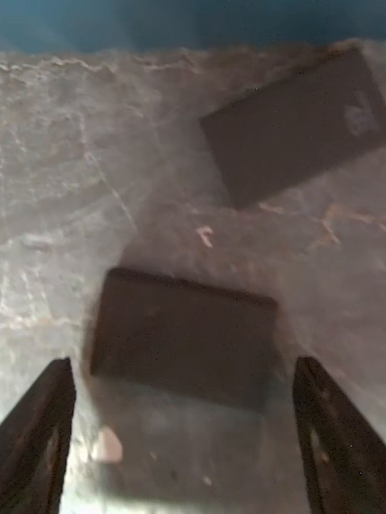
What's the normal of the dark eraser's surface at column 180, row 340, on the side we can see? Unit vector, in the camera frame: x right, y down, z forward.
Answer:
[-0.08, 0.11, -0.99]
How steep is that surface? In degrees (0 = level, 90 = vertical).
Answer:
0 degrees
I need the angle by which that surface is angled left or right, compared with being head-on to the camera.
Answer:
7 degrees left
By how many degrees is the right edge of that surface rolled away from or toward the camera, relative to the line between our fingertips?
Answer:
6 degrees toward
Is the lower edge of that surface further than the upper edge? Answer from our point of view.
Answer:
yes
